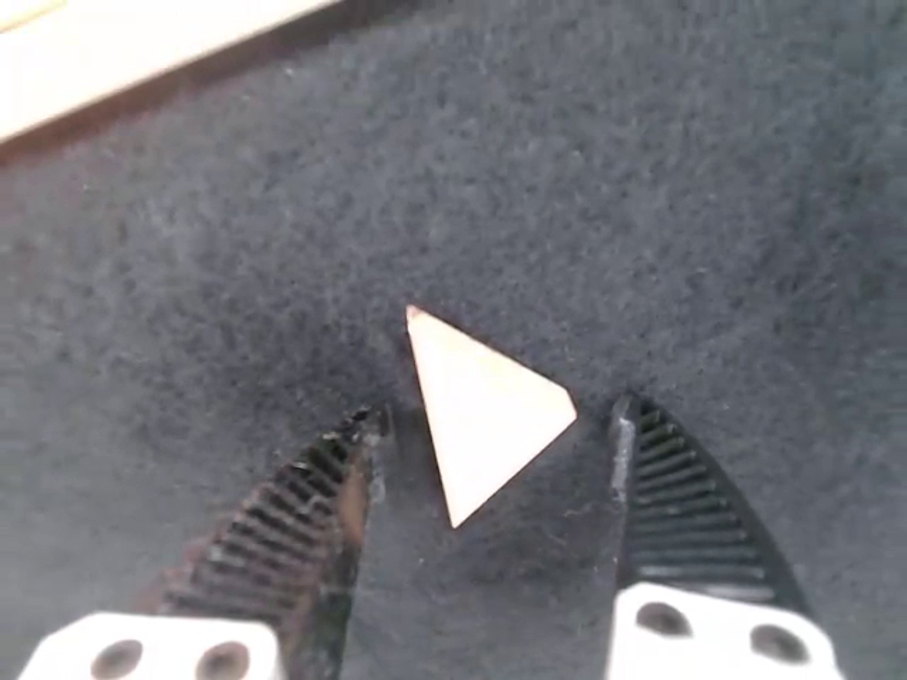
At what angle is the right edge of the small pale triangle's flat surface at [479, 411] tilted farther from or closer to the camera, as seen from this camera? farther by 3 deg
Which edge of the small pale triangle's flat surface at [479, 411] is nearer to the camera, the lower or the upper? upper
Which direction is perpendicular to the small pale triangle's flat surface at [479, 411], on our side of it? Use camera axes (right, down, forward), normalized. x=0.01, y=0.49, z=-0.87
